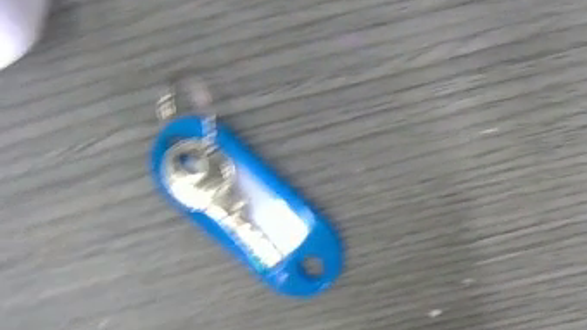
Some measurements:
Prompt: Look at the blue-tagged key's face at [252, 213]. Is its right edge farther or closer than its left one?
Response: Closer

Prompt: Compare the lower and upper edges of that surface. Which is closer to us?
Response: Upper

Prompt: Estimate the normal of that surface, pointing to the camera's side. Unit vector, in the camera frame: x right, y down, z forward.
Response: [-0.30, 0.11, -0.95]

